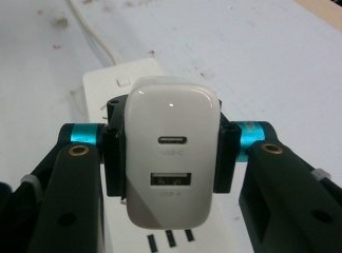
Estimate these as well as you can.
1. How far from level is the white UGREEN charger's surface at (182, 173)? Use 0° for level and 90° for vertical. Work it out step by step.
Normal (right, down, forward): (0.11, 0.19, -0.98)
Up: (0.04, -0.51, -0.86)
Result: 41°
